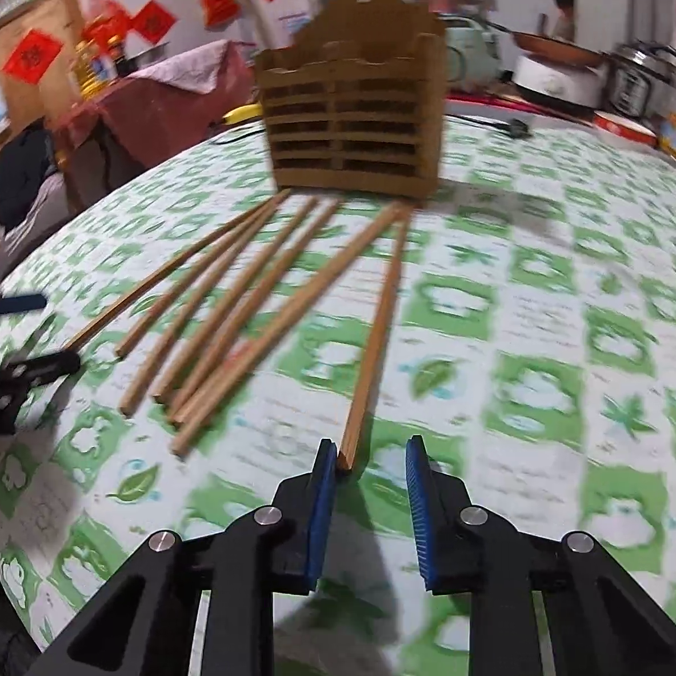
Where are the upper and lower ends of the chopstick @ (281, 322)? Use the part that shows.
(403, 203) and (171, 450)

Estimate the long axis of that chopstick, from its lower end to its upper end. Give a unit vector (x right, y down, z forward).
x=0.53, y=-0.66, z=0.54

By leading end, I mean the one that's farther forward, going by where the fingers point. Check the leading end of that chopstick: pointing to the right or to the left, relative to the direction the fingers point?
right

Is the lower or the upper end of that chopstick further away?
upper

